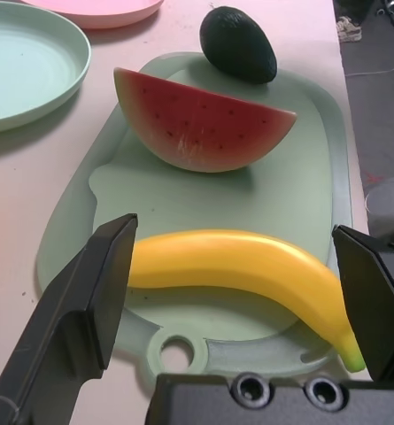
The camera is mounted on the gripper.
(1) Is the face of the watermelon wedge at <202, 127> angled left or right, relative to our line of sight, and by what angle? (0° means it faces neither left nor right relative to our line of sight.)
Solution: 6 deg left
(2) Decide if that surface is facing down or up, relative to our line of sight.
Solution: down
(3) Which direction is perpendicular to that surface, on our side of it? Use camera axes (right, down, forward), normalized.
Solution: (-0.12, 0.55, -0.83)
